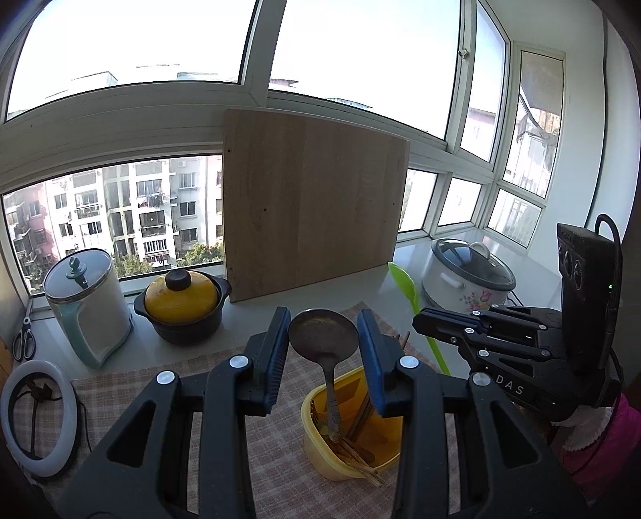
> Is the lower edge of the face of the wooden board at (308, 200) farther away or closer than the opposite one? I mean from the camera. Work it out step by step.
Normal (right, down, forward): (0.56, 0.37, -0.74)
Result: Farther away.
